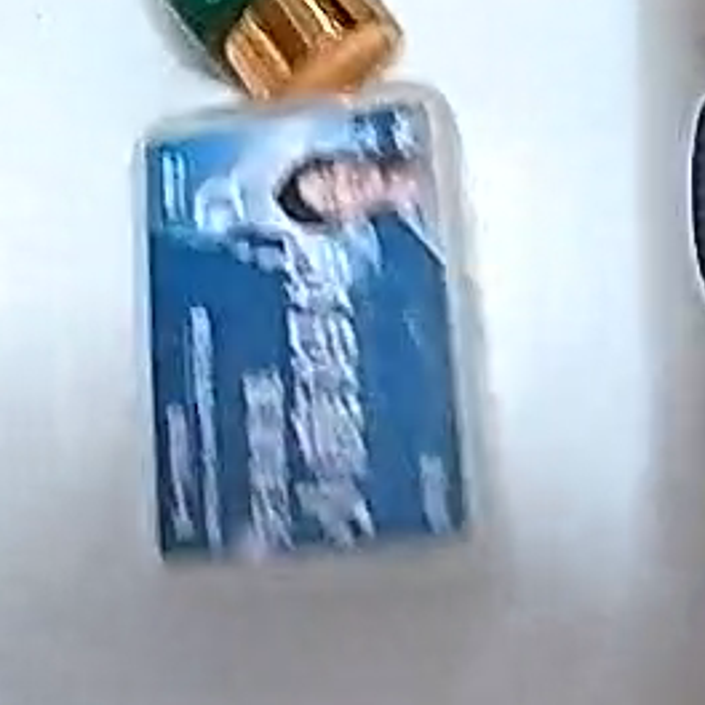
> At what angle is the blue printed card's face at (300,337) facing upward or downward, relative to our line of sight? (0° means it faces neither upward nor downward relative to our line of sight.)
up by 13°
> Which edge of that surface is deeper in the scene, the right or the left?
left
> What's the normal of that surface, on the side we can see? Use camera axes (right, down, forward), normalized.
x=-0.19, y=-0.21, z=-0.96
